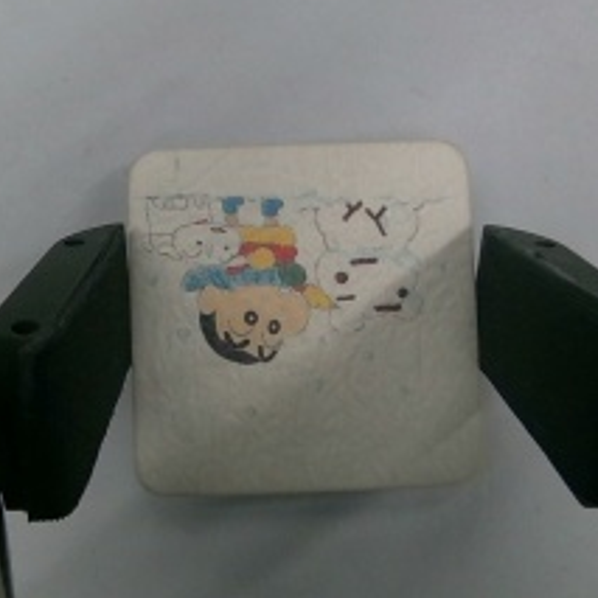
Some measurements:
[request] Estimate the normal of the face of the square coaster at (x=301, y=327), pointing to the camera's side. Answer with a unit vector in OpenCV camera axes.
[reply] [0.06, -0.02, -1.00]
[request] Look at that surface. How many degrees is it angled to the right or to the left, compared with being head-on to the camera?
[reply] to the right by 4 degrees
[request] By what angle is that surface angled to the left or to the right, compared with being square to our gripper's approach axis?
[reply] 0 degrees
